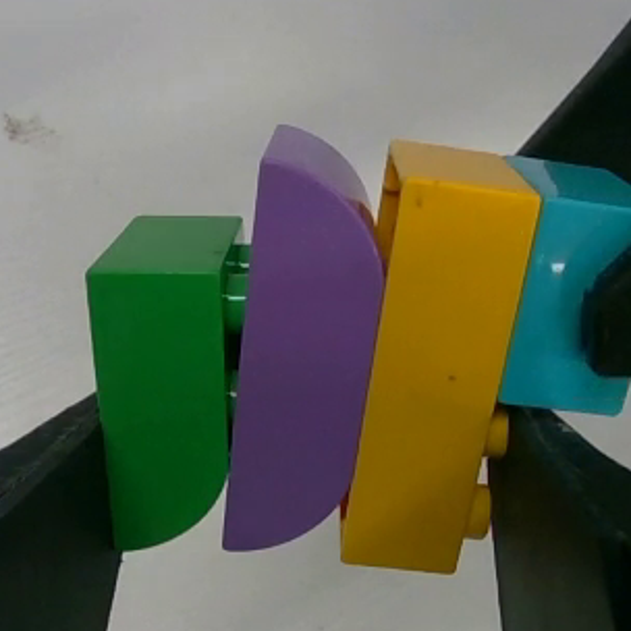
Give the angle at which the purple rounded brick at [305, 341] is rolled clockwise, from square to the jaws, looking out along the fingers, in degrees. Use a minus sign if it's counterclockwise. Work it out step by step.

Ends: upper [326, 131]; lower [284, 554]
Axis, lower to upper (right, down, forward): x=0.09, y=-0.93, z=-0.36
Fingers: x=0.02, y=-0.77, z=0.63
Result: 7

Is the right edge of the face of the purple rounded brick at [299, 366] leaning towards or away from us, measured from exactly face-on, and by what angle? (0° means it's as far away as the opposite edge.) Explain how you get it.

Normal (right, down, forward): x=-0.02, y=0.37, z=-0.93
Result: towards by 3°

